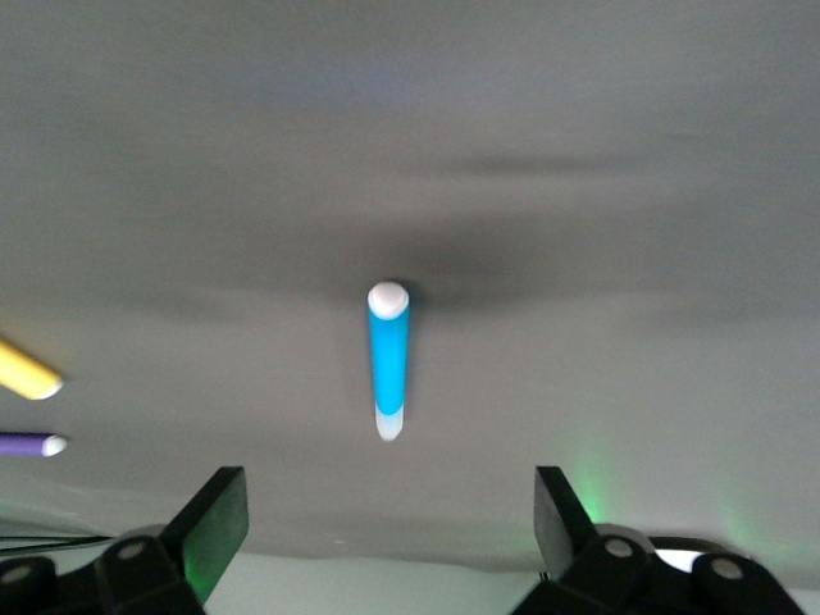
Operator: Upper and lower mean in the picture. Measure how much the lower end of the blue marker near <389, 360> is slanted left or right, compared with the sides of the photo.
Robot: right by 1 degree
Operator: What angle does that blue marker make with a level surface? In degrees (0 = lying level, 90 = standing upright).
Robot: 0 degrees
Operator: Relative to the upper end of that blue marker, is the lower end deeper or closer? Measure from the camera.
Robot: deeper
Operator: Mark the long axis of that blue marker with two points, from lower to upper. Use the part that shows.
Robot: <389, 440> and <388, 282>
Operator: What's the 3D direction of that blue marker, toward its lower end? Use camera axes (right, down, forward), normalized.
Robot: x=-0.03, y=0.59, z=0.80
